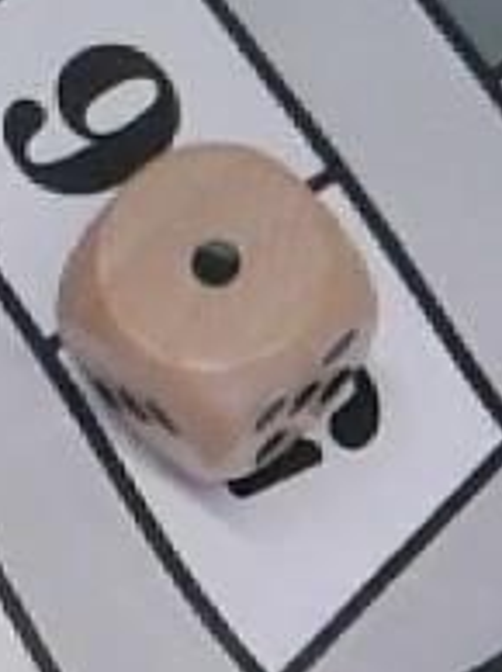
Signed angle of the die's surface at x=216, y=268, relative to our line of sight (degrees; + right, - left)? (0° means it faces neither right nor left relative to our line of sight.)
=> -2
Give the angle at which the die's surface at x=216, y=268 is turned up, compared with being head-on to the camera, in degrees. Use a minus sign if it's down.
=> 25
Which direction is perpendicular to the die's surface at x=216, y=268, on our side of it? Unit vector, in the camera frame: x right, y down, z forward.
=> (-0.01, -0.38, -0.92)
